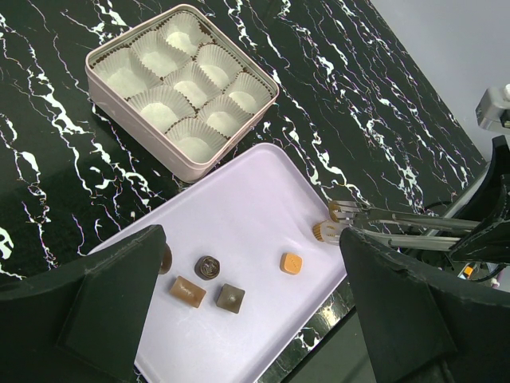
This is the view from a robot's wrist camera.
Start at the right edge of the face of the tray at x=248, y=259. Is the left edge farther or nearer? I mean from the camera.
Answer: nearer
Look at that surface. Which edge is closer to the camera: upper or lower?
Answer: lower
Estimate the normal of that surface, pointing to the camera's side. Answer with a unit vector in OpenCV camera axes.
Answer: [0.38, -0.33, -0.86]
